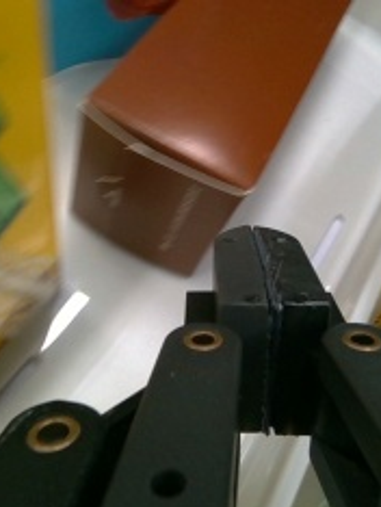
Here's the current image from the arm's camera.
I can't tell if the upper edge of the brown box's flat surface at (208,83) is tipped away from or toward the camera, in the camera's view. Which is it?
away

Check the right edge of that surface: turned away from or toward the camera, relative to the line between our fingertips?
away

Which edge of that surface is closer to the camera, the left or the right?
left

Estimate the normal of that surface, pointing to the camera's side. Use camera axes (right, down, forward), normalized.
x=0.25, y=-0.45, z=-0.86

